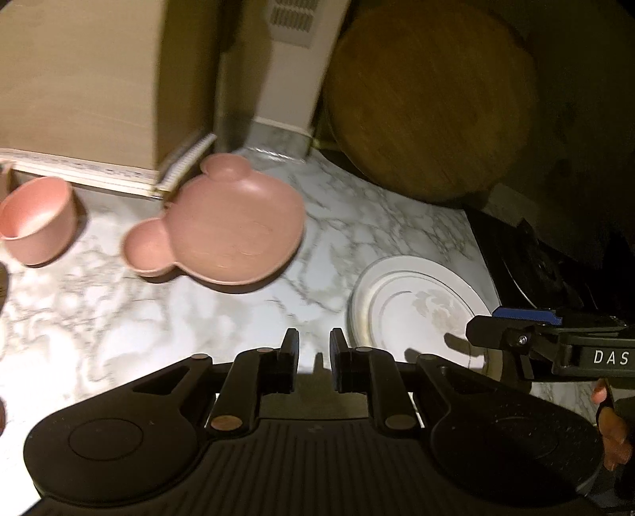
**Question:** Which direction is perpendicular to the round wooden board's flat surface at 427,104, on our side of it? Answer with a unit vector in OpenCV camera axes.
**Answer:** [-0.10, 0.73, -0.67]

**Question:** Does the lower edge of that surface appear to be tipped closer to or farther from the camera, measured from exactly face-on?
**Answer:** farther

